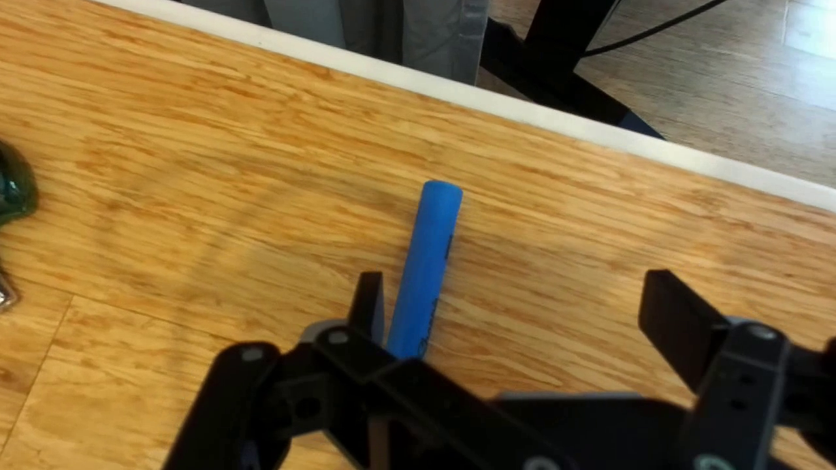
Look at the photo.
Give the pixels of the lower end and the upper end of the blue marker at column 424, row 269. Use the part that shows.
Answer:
column 404, row 359 and column 445, row 182
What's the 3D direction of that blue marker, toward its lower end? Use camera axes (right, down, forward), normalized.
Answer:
[-0.23, 0.95, -0.21]
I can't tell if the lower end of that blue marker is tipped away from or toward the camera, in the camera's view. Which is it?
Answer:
toward
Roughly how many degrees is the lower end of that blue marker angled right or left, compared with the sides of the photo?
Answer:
13° left
